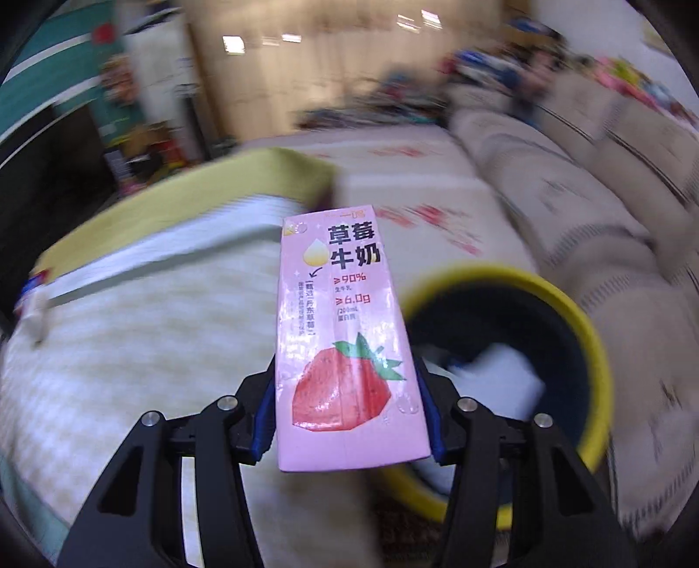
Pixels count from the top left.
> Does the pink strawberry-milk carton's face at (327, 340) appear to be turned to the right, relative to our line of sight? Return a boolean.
False
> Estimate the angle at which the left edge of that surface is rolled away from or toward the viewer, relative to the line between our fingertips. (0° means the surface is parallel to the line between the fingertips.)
5 degrees away from the viewer.
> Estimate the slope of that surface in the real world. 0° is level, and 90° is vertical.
2 degrees.
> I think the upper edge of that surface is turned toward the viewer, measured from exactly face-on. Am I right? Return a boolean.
False
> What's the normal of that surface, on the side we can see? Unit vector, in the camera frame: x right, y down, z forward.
x=-0.08, y=-0.61, z=-0.79
